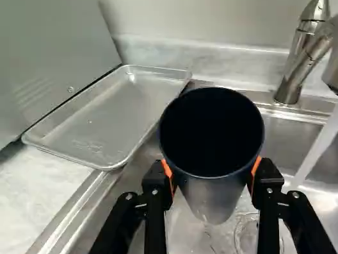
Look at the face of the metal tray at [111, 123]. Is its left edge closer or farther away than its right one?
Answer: Farther away.
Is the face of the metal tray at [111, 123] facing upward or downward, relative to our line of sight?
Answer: Up.
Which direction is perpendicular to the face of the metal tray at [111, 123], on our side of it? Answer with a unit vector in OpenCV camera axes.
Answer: [-0.20, -0.71, -0.68]
